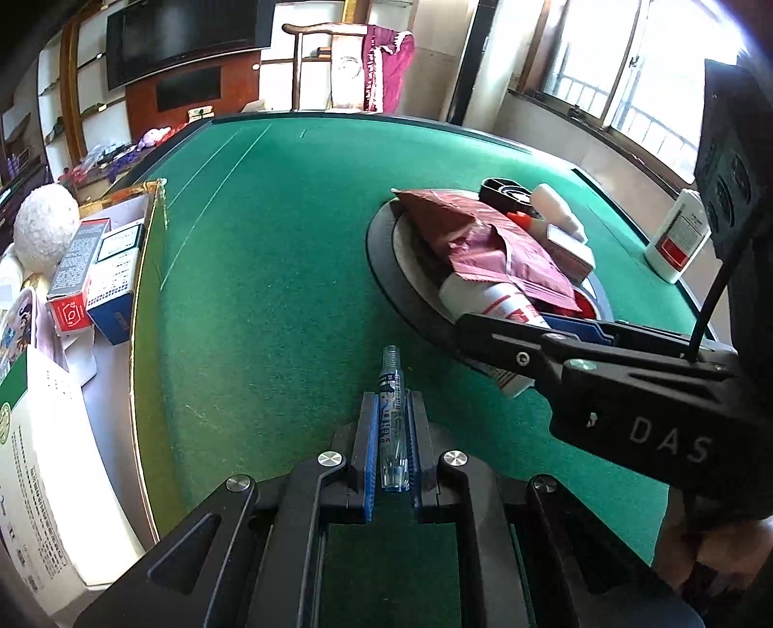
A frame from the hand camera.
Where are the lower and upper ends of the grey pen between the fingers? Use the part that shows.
column 393, row 491 and column 390, row 345
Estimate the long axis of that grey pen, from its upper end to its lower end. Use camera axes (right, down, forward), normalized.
(0.00, 0.62, -0.79)
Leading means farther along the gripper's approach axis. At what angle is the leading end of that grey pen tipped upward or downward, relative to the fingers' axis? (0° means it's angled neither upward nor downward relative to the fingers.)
up by 25 deg
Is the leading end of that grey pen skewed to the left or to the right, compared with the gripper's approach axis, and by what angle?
0 deg
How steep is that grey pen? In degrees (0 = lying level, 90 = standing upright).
13 deg
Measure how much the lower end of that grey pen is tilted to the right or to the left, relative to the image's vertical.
right by 1 deg
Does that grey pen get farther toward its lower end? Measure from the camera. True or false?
false
